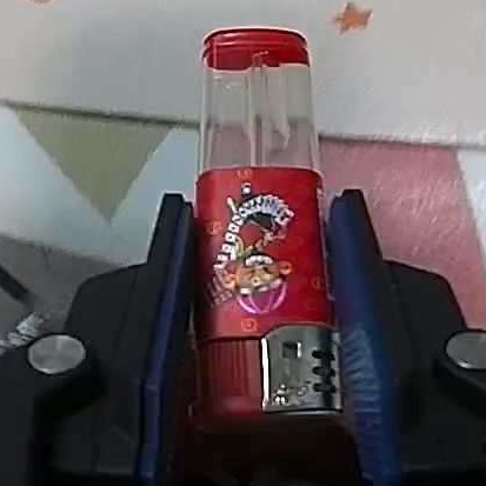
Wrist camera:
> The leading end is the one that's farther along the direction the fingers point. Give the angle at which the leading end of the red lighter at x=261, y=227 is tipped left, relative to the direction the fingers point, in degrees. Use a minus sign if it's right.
2
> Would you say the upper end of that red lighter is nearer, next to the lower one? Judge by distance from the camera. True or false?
False.
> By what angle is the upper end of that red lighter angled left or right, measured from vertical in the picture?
2 degrees left.
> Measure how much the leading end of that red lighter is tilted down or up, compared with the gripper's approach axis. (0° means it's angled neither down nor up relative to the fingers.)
35 degrees up.
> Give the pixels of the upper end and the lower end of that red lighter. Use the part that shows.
x=254, y=28 and x=267, y=424
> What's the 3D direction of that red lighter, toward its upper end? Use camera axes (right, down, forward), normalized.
(-0.02, -0.91, 0.41)
